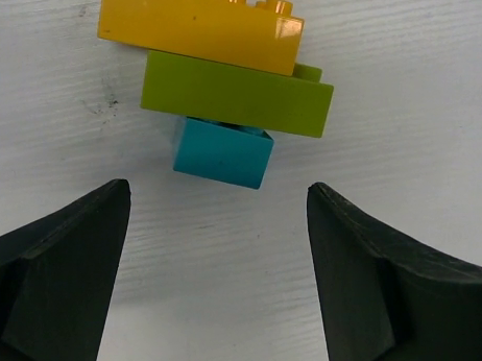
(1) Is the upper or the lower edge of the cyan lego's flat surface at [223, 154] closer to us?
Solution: the upper edge
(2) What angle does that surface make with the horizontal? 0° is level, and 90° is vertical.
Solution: 4 degrees
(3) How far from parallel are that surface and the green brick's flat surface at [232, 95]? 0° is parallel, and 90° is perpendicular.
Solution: 3 degrees
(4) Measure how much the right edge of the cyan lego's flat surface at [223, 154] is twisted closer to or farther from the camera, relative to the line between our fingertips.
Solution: 7 degrees farther from the camera
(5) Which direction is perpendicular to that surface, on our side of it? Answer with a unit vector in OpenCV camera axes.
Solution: (0.14, 0.40, -0.90)
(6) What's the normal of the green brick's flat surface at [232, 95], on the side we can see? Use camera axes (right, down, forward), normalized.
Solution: (0.19, 0.38, -0.91)
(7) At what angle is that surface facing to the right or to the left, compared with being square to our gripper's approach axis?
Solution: 12 degrees to the right
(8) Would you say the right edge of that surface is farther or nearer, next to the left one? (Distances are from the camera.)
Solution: farther
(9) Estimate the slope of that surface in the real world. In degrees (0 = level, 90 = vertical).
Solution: 2 degrees
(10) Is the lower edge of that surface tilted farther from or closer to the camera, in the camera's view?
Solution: farther from the camera
